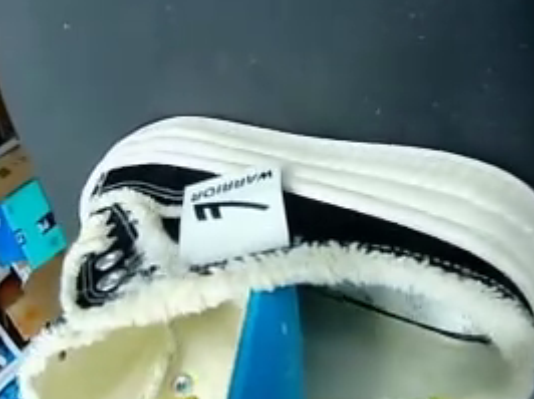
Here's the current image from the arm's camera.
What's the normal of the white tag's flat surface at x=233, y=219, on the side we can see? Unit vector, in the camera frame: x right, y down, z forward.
(-0.33, -0.61, -0.72)
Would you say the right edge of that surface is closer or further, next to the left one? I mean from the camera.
Closer
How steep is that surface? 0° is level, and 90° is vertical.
71 degrees
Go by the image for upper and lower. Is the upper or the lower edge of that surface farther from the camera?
Upper
